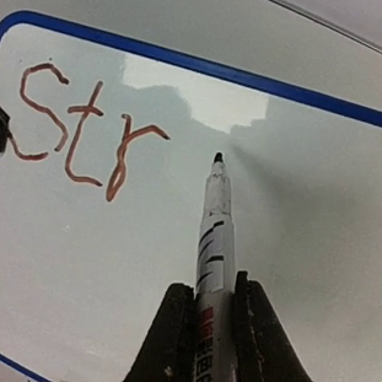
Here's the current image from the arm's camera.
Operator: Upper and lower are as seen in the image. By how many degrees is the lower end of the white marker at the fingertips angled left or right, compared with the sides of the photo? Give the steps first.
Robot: Ends: lower (x=213, y=381); upper (x=218, y=154)
Result: 1° left
